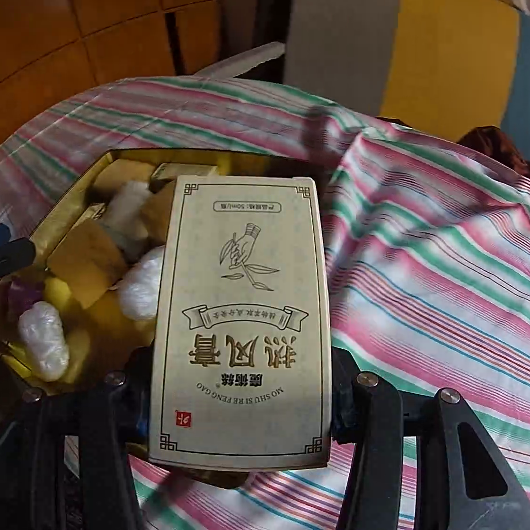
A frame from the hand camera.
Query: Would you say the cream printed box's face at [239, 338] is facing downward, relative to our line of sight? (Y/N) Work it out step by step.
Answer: Normal (right, down, forward): (0.08, -0.39, -0.92)
Result: N
